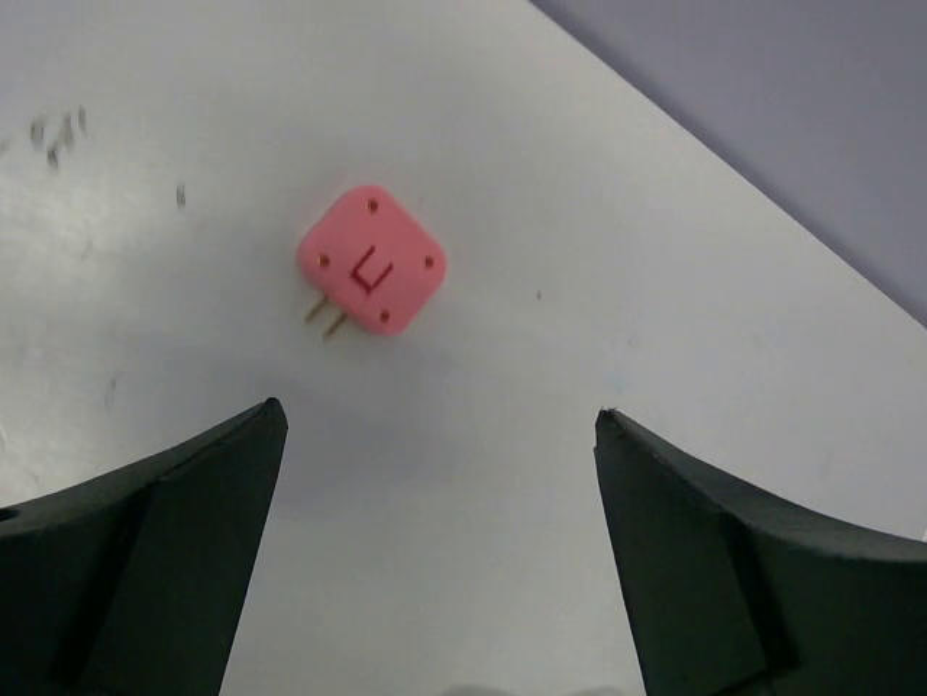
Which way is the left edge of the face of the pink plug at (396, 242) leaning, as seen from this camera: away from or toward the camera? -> toward the camera
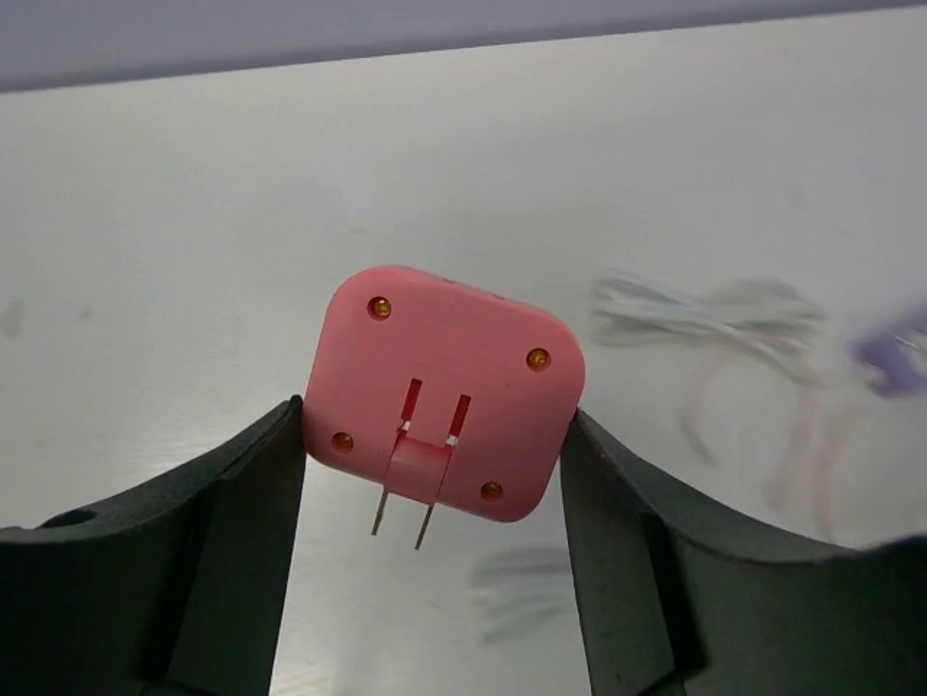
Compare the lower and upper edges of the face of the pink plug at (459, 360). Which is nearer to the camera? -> the upper edge
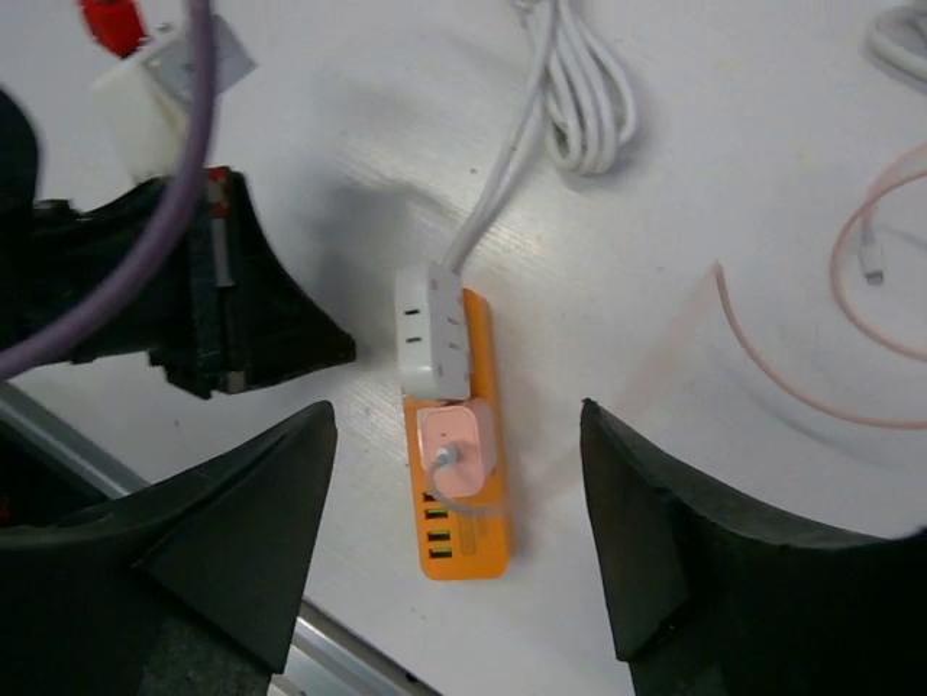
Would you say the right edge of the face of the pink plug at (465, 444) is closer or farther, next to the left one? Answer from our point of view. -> closer
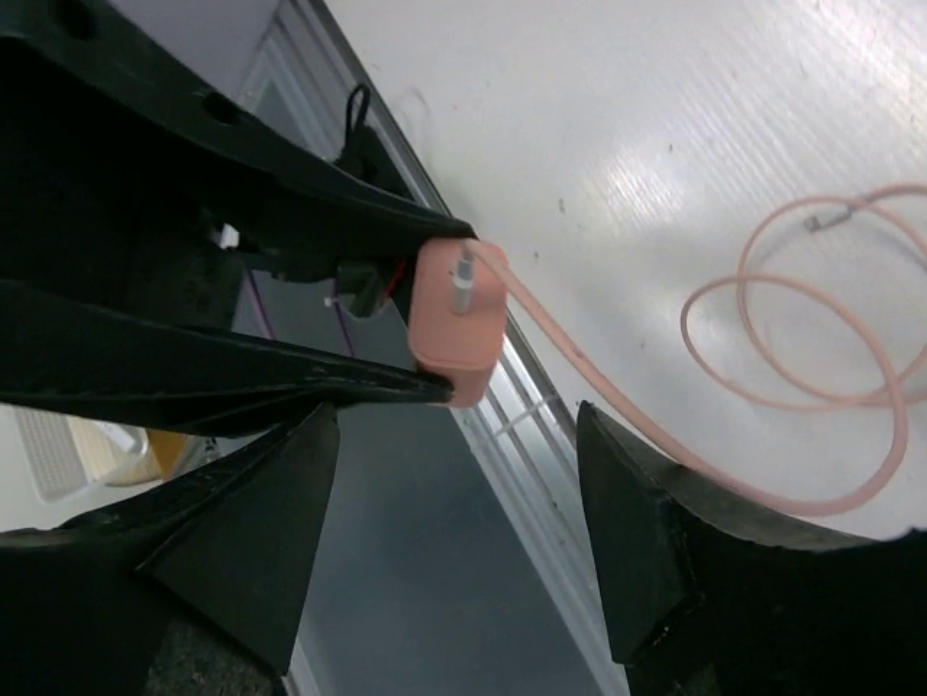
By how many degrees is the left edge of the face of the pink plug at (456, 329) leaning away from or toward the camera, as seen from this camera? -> away from the camera by 3 degrees
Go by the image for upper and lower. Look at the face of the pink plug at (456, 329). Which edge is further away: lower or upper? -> the upper edge
